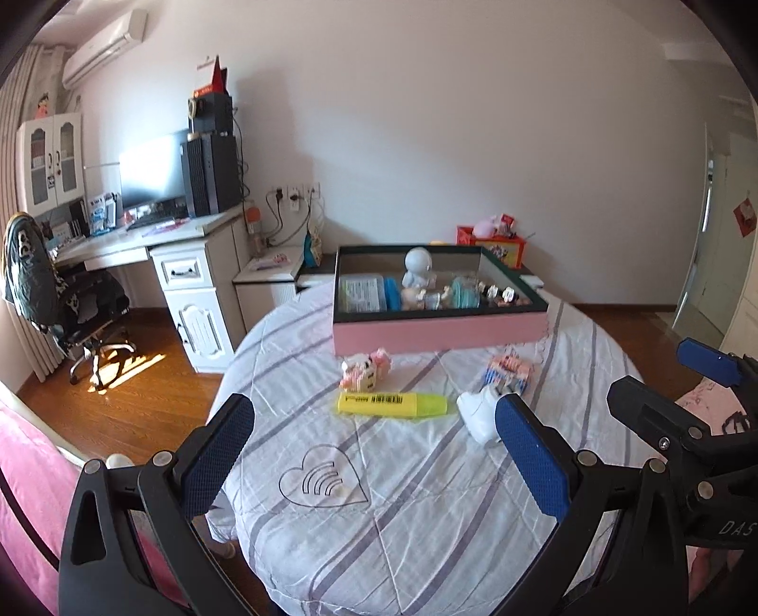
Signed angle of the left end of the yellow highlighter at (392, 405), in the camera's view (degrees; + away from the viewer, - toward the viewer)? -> 3
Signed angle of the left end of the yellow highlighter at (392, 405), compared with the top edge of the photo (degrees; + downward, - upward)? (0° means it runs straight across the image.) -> -1
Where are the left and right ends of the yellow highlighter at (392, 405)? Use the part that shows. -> (337, 402) and (447, 405)
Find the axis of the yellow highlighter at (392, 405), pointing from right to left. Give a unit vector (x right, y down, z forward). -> [-1.00, 0.00, 0.10]
